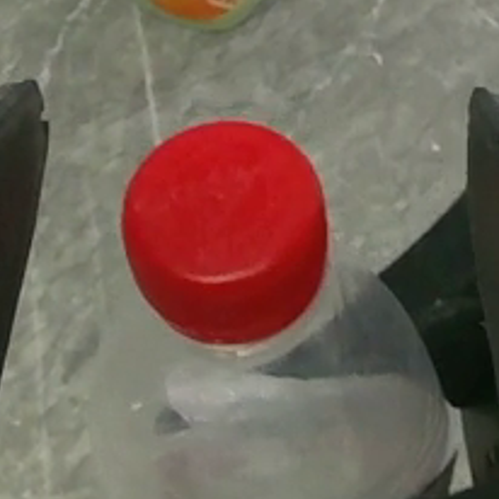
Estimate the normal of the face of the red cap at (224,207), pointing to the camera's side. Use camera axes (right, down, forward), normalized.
x=-0.10, y=-0.33, z=-0.94
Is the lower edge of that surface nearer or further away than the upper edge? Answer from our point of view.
nearer
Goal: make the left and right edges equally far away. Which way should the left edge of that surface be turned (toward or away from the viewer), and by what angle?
turn it 7 deg toward the viewer
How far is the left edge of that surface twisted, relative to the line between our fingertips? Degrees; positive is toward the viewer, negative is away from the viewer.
-4
